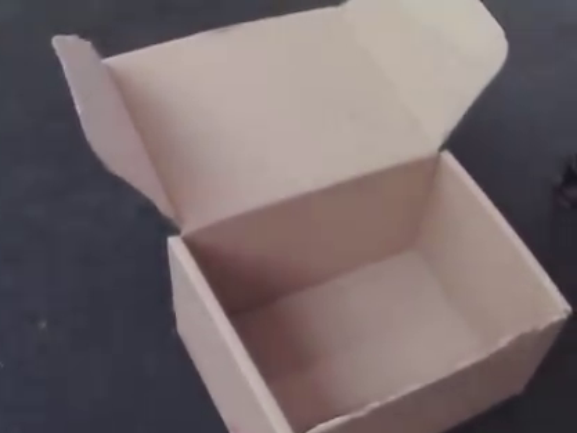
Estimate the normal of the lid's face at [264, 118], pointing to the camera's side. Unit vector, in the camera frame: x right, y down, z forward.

x=0.18, y=-0.50, z=-0.84

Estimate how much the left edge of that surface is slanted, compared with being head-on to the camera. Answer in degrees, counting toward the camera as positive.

11

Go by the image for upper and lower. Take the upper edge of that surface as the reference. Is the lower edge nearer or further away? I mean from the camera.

Nearer

